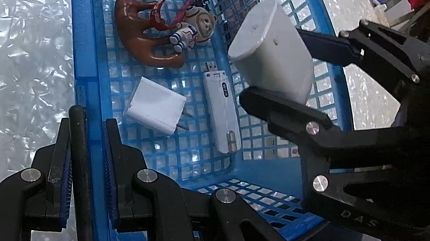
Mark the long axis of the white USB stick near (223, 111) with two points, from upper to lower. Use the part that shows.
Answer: (215, 69) and (229, 153)
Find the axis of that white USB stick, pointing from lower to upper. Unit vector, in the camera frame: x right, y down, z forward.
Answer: (-0.18, -0.98, 0.06)
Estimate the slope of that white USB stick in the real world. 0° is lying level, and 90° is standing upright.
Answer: 2°
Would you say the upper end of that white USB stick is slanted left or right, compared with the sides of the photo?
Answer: left
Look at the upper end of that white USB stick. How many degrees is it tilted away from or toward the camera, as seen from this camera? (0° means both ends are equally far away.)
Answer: 5° away
